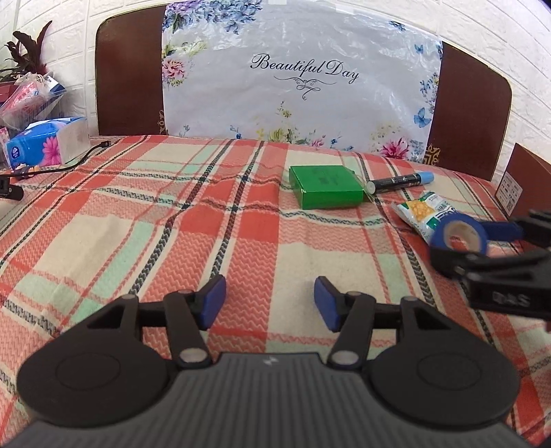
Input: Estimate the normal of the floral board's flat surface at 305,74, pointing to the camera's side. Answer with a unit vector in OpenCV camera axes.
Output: x=-0.05, y=0.55, z=-0.84
